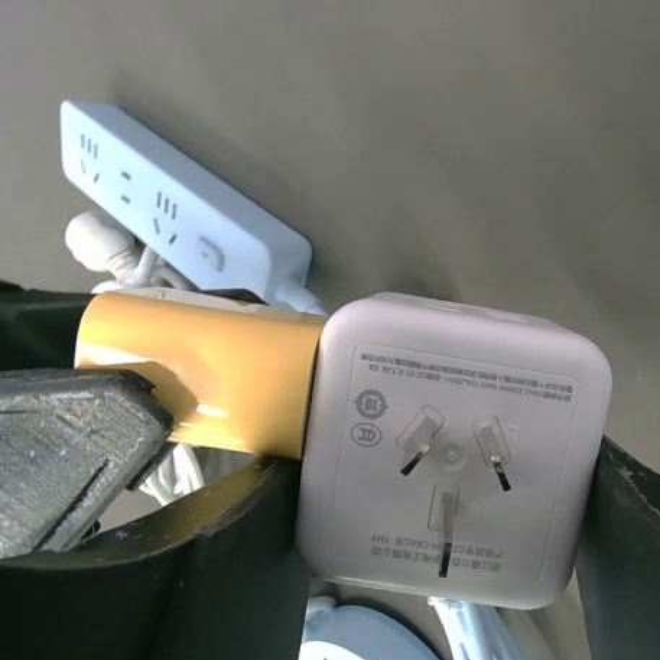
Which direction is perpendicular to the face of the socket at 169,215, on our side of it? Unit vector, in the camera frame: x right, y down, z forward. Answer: (-0.71, 0.25, -0.66)
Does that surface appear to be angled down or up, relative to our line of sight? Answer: Down.
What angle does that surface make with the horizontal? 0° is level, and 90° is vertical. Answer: 0°.
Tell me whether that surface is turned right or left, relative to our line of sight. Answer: Left.
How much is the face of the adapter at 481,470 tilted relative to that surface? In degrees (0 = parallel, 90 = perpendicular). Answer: 37°.
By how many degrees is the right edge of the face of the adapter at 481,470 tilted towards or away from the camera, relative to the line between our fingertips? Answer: Away from the camera by 1°.
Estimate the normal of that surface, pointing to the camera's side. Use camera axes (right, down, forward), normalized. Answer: (-0.20, 0.05, -0.98)
